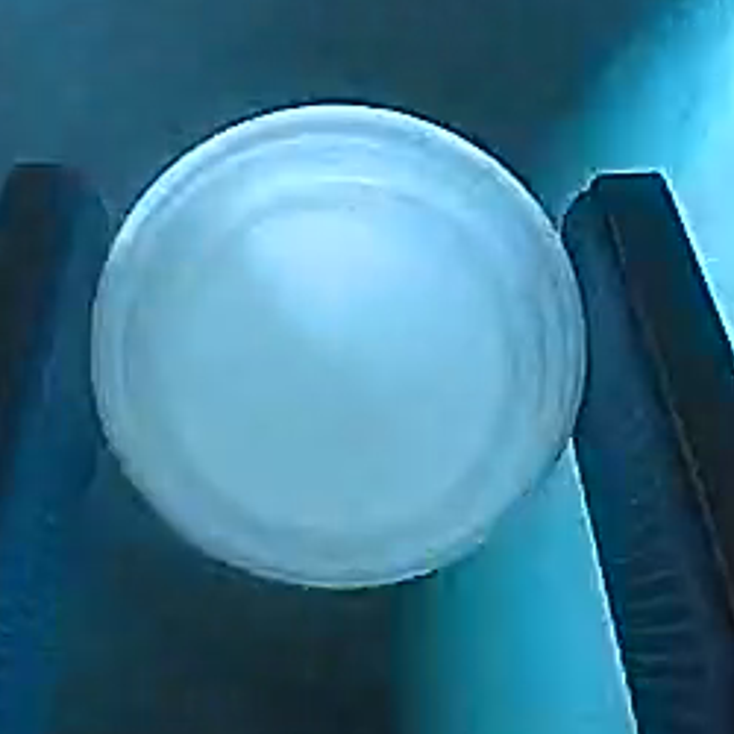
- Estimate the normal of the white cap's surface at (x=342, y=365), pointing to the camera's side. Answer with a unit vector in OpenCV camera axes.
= [-0.05, 0.04, -1.00]
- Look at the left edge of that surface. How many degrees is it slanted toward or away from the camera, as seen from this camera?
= 4° away
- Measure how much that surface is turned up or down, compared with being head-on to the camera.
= 2° down
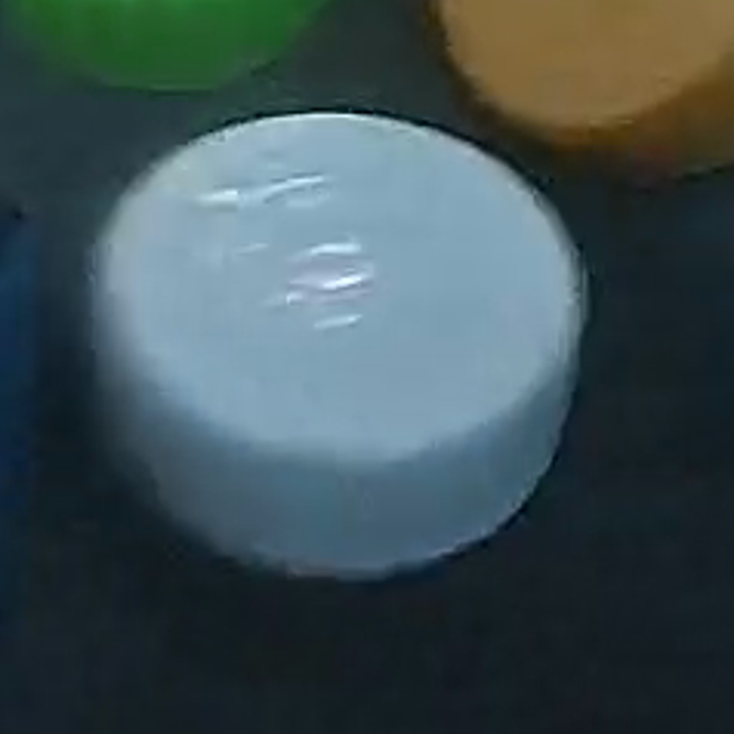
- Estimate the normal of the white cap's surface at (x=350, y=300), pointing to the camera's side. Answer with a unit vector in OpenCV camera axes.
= [-0.05, -0.49, -0.87]
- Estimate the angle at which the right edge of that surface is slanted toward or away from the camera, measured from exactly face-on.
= 4° toward
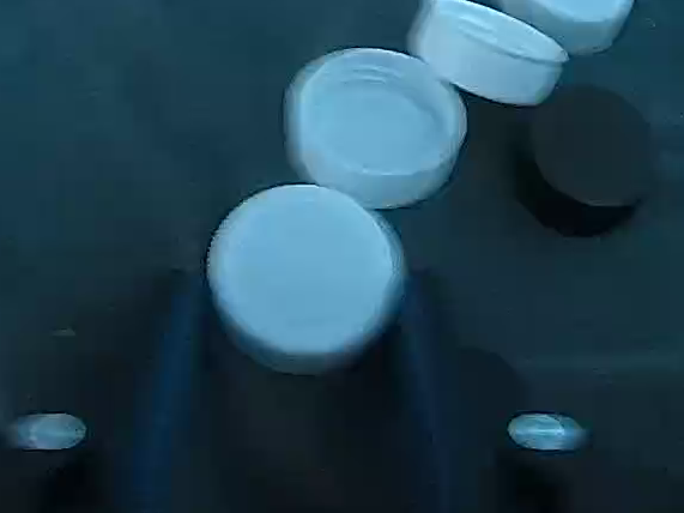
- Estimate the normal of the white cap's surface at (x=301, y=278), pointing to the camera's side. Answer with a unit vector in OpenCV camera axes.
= [0.05, -0.37, -0.93]
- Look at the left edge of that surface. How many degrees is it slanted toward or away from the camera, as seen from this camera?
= 0°
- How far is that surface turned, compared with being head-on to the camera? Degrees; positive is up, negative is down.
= 20
